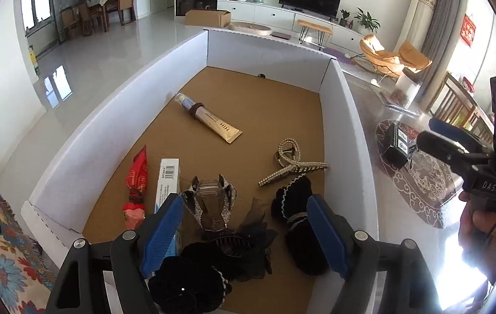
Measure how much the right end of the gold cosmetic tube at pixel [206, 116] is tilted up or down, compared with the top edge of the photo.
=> Down by 37°.
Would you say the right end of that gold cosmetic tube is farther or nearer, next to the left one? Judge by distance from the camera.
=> Nearer.
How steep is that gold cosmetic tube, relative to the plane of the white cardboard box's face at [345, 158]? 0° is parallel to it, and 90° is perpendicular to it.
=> 68°.
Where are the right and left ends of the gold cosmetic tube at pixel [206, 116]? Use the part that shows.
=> [237, 139] and [176, 94]
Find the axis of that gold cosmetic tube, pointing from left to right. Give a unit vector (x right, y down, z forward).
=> (0.79, 0.59, -0.17)
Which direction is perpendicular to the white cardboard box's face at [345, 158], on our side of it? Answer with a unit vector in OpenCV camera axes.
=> (-0.96, -0.28, 0.06)
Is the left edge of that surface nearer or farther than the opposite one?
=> Farther.
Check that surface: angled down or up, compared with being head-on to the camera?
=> Up.
